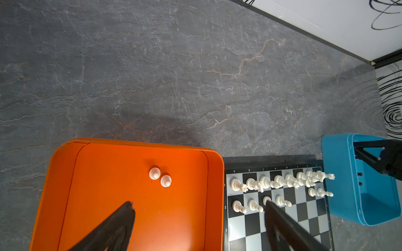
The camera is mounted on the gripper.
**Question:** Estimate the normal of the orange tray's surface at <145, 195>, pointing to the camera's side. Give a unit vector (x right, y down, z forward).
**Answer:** (0.36, -0.16, -0.92)

